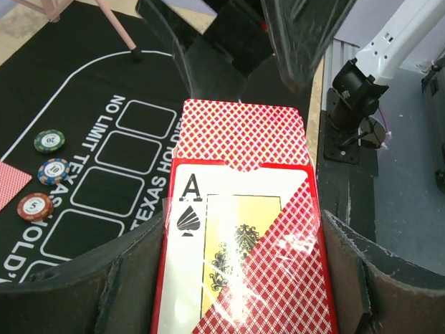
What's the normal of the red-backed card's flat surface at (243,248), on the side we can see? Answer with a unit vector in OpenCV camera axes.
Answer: [0.04, -0.57, -0.82]
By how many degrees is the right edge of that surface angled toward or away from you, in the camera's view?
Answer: away from me by 5°
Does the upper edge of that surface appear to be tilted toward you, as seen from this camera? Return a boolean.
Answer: false
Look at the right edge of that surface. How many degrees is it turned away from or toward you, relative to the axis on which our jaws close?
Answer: away from me by 8°
